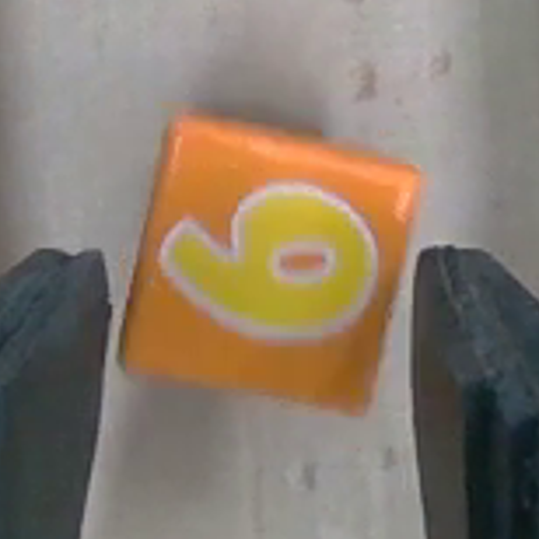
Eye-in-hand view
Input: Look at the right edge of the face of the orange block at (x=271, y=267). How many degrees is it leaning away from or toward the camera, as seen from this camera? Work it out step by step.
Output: Normal (right, down, forward): x=0.07, y=0.30, z=-0.95
Result: 4° away
